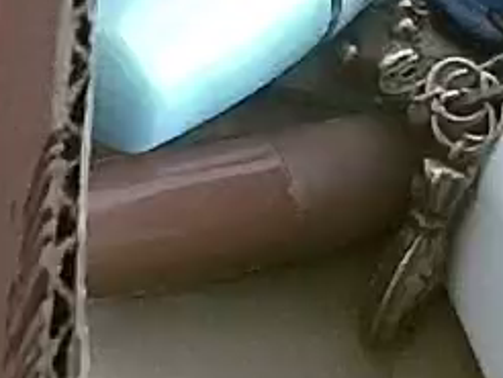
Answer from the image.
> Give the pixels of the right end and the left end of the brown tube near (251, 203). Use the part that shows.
(424, 161) and (77, 242)
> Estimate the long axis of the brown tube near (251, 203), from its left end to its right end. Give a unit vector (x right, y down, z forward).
x=0.90, y=-0.20, z=0.39
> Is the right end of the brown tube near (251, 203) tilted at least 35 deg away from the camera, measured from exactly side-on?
No
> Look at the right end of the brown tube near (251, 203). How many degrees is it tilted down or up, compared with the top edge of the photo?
Up by 13 deg
